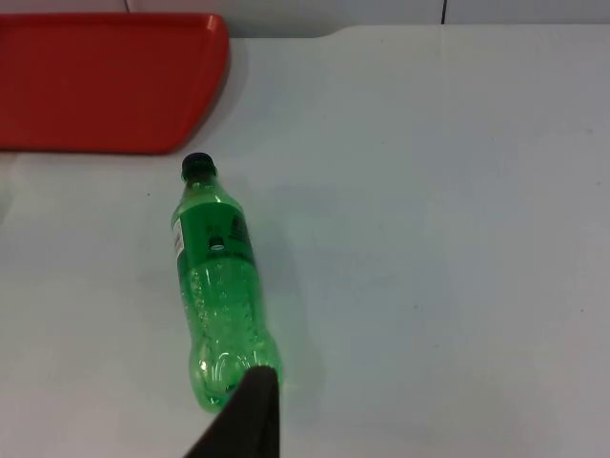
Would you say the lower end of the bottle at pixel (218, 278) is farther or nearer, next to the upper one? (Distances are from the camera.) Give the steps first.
Ends: lower (239, 406); upper (197, 152)
Axis, upper to lower (right, down, forward): [0.22, 0.67, -0.71]
Result: nearer

